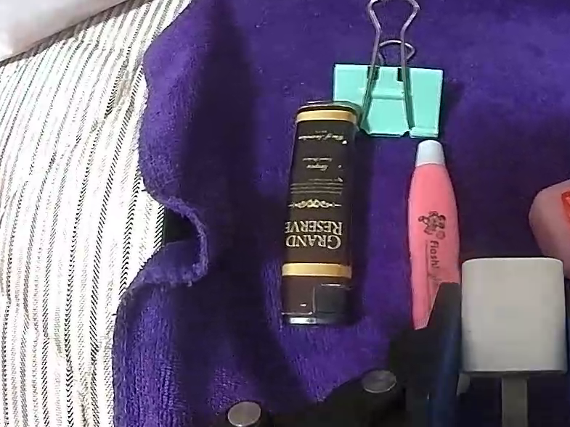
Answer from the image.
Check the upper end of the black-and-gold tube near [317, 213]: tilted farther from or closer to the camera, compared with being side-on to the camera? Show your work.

Ends: upper [332, 101]; lower [311, 325]
Axis, lower to upper (right, down, forward): [0.12, -0.94, 0.33]
Result: Farther

